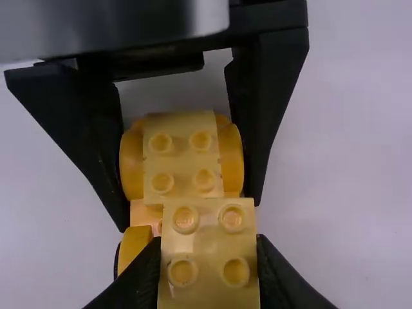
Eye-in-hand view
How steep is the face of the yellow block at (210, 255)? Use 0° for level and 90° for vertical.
2°
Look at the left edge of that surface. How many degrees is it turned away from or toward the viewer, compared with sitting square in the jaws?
1° toward
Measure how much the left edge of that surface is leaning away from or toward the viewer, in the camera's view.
1° toward
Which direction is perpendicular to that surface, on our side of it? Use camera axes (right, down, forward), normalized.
(0.01, -0.37, -0.93)
